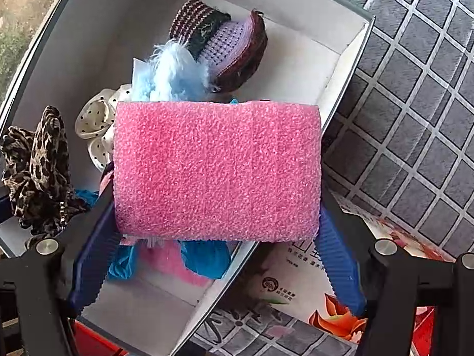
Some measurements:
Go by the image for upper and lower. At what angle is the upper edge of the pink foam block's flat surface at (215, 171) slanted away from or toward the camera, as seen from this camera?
4 degrees toward the camera
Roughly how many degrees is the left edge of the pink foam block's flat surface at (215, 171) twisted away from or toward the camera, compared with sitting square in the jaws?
3 degrees away from the camera
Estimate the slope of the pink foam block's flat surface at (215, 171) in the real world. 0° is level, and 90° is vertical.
9 degrees
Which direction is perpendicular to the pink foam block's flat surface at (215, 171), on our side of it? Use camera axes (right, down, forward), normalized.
(0.01, 0.09, -1.00)
